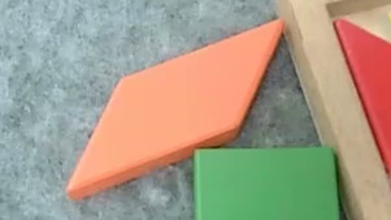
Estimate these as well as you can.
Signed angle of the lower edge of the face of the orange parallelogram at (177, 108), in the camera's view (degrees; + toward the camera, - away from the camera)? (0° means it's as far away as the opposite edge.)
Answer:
30
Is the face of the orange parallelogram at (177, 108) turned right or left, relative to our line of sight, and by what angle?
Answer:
0°.
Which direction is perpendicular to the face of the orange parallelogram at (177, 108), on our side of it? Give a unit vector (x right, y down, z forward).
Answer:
x=0.03, y=-0.50, z=-0.86
